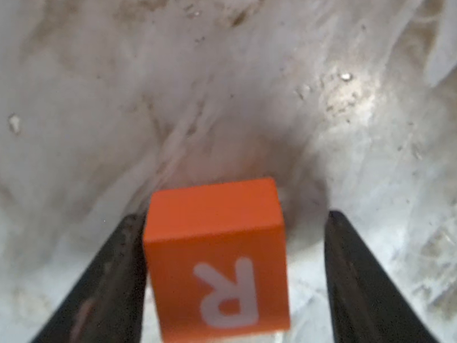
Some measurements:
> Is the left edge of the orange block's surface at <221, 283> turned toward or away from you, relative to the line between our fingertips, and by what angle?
Toward by 4°
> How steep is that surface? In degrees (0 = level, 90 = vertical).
4°
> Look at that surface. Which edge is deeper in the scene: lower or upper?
Lower
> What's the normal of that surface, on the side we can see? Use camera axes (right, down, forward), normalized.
x=0.06, y=0.53, z=-0.85
